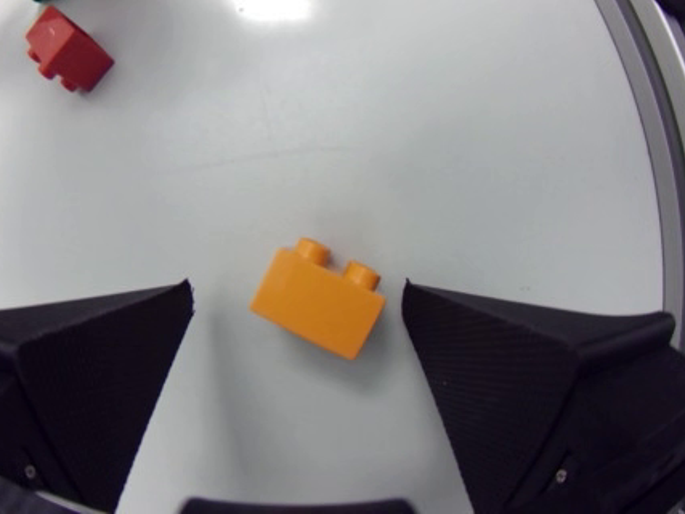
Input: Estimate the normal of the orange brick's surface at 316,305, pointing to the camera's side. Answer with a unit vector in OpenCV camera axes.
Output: x=0.02, y=0.00, z=-1.00
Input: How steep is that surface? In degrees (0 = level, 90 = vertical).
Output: 3°.
